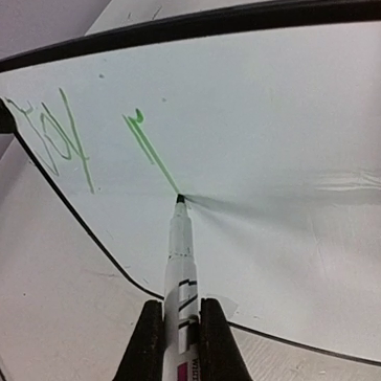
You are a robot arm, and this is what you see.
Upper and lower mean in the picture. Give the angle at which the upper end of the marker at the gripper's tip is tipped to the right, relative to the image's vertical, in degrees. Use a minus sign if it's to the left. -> -1
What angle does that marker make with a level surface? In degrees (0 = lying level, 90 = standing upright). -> 31°.
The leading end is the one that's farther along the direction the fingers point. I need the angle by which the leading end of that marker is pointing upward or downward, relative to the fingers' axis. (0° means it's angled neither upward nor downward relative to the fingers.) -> 7° down.
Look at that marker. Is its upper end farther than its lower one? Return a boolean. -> True
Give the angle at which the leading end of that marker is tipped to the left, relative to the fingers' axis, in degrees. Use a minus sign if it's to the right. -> 1
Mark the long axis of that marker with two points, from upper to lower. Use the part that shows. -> (180, 195) and (182, 380)
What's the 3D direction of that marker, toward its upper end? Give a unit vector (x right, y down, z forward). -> [-0.03, -0.48, 0.88]
